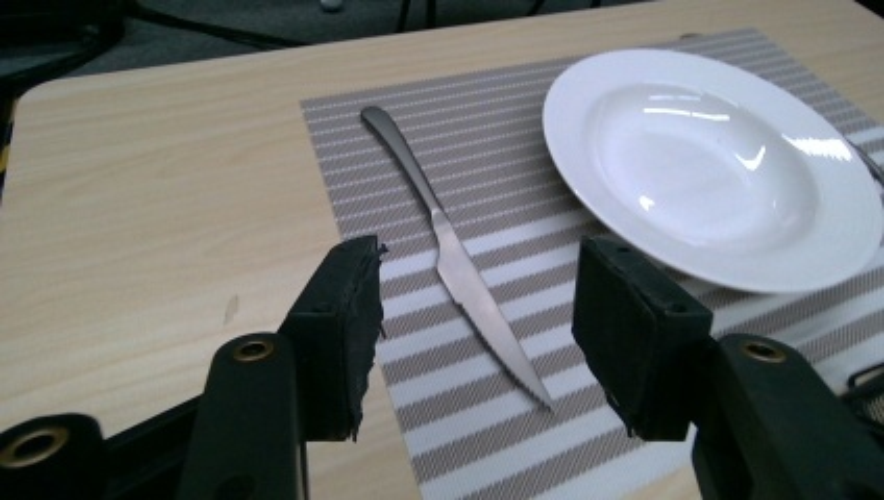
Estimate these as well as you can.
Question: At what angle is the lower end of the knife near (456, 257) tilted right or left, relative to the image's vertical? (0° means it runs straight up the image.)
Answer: Right by 28°.

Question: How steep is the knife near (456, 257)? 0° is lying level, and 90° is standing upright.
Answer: 1°.

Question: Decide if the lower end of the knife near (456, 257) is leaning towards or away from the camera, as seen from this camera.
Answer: Towards.

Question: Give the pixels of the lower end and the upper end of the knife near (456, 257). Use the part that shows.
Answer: (538, 414) and (375, 102)

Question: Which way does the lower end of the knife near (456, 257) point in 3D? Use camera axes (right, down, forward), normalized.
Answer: (0.40, 0.79, -0.46)

